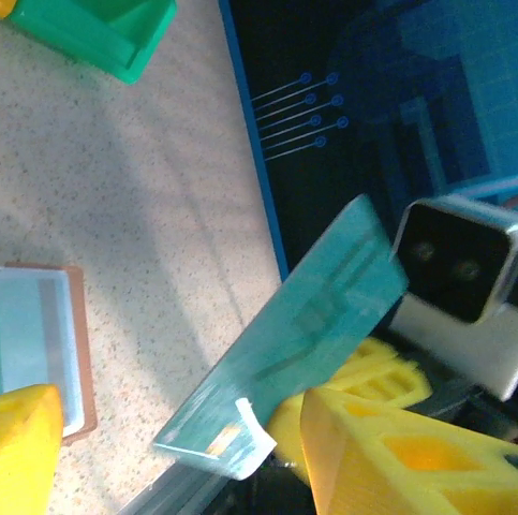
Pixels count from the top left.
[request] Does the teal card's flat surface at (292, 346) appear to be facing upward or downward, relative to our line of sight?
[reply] Down
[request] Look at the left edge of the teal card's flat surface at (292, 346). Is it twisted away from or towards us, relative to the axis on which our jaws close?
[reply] Towards
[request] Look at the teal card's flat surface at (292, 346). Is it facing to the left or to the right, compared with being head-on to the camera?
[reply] Right
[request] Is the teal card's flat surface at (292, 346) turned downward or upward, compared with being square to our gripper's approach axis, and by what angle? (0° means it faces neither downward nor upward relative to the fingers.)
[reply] 0 degrees
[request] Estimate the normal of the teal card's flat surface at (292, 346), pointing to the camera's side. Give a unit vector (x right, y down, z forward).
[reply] [0.63, 0.40, -0.67]
